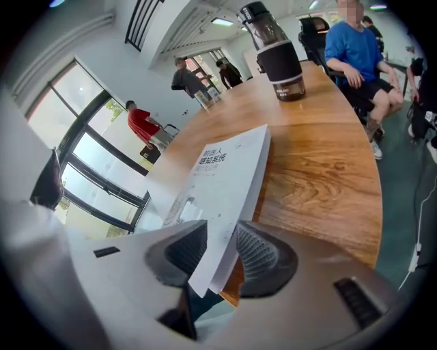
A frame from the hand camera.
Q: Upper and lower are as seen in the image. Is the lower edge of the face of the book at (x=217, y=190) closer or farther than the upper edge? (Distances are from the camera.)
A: closer
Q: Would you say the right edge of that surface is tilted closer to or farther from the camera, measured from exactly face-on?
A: closer
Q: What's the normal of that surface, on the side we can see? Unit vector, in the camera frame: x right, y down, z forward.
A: (-0.61, -0.51, -0.61)
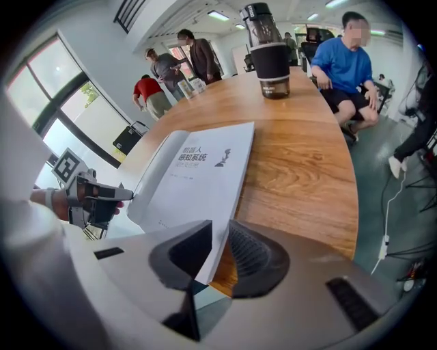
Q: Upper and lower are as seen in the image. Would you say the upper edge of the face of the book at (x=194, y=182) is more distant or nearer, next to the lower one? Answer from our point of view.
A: more distant
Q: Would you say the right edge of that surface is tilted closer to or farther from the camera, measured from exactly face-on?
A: closer
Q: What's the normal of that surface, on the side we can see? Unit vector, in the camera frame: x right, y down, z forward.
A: (-0.40, -0.49, -0.77)
